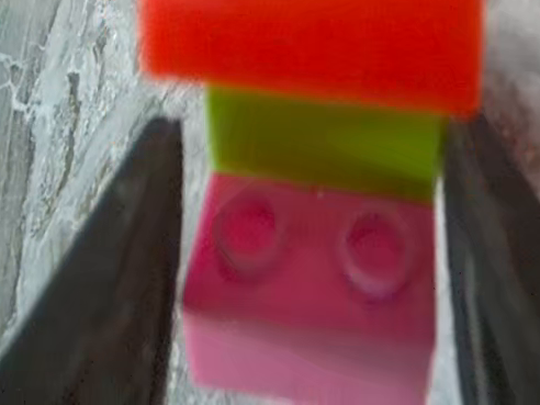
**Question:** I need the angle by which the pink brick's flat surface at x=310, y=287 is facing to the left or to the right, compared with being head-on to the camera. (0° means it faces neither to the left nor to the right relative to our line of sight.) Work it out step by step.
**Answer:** Normal (right, down, forward): (-0.11, -0.17, -0.98)
Result: 4 degrees to the left

